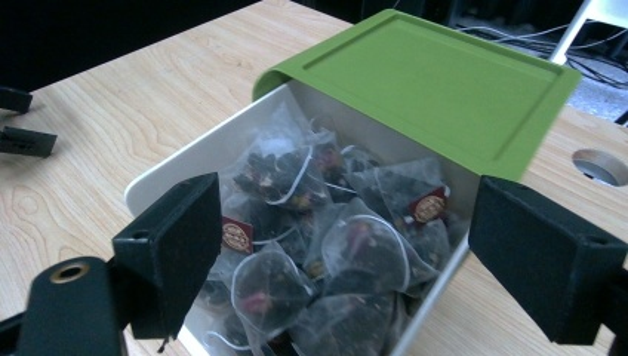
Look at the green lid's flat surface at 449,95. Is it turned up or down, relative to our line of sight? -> Up.
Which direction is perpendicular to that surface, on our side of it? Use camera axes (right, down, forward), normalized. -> (0.01, -0.68, -0.73)
